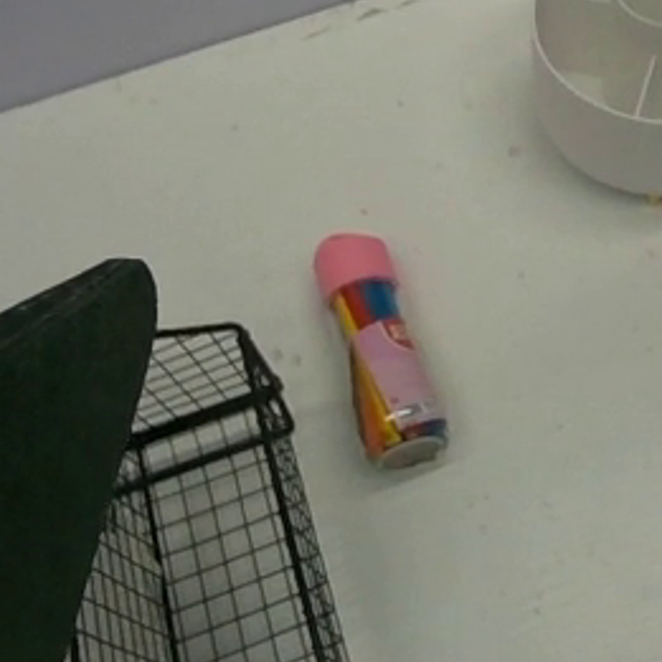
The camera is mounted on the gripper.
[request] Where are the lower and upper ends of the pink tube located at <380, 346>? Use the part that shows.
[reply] <419, 464> and <342, 231>
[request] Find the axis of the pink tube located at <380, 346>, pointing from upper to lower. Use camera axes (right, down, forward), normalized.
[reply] (0.26, 0.83, -0.50)
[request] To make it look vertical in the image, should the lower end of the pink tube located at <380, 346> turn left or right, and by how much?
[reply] turn it left by 18 degrees
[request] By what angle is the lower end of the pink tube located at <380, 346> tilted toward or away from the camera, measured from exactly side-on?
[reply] toward by 29 degrees
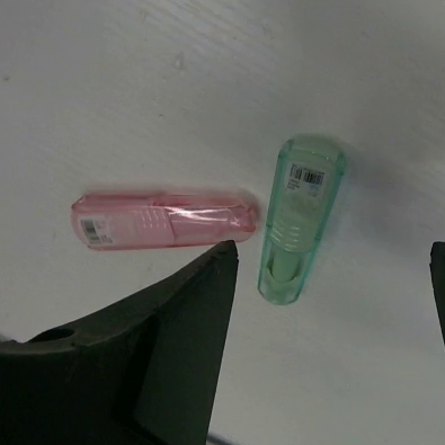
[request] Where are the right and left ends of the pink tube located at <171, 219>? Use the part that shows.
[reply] <259, 218> and <70, 221>
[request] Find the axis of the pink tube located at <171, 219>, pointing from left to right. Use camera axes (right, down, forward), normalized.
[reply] (0.94, -0.01, -0.34)
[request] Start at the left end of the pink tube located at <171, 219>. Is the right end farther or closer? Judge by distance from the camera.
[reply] closer
